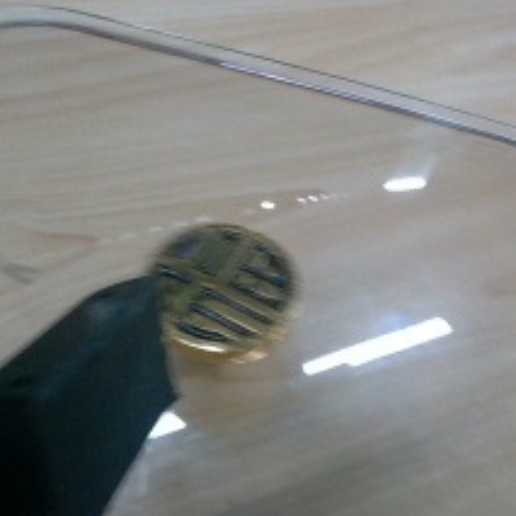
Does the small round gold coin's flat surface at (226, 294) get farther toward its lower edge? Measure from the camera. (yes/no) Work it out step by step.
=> Normal (right, down, forward): [0.08, -0.57, -0.81]
Result: no
